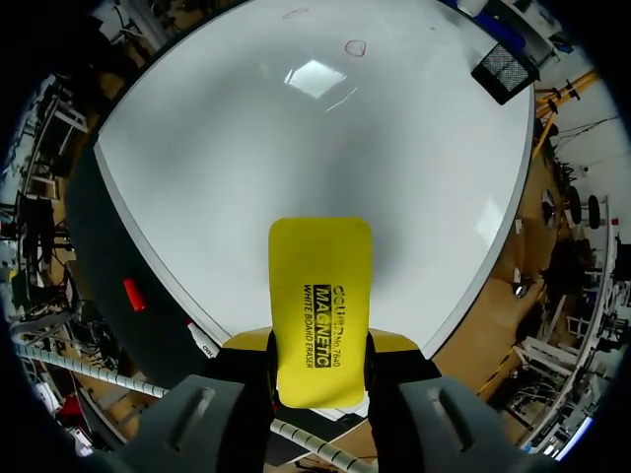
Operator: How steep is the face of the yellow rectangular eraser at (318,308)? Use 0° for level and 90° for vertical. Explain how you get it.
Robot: Normal (right, down, forward): (0.02, -0.13, -0.99)
Up: (-0.01, -0.05, -1.00)
Result: 5°
